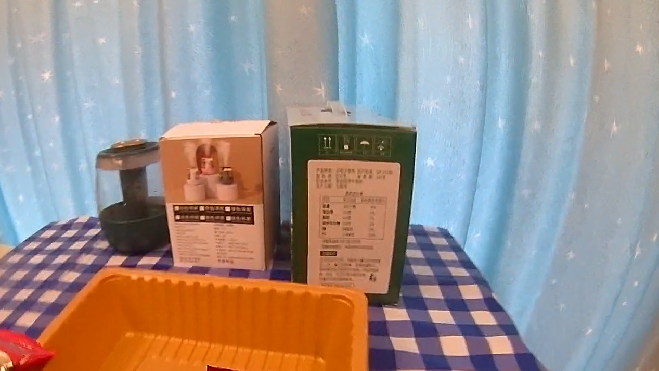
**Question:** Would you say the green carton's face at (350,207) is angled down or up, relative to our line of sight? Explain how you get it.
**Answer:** Normal (right, down, forward): (0.09, 0.26, -0.96)
Result: Down

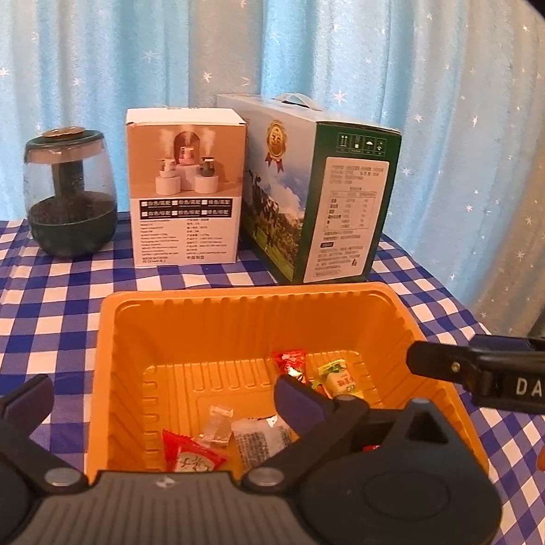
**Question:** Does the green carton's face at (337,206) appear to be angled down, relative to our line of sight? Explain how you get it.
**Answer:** Normal (right, down, forward): (0.42, 0.54, -0.73)
Result: Yep

